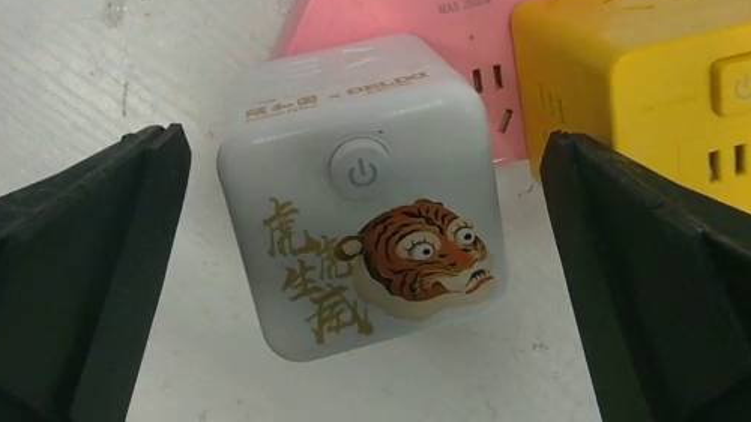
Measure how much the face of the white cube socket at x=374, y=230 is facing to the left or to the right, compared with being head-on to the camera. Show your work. Normal (right, down, forward): [0.14, 0.42, -0.90]
Result: right by 9°
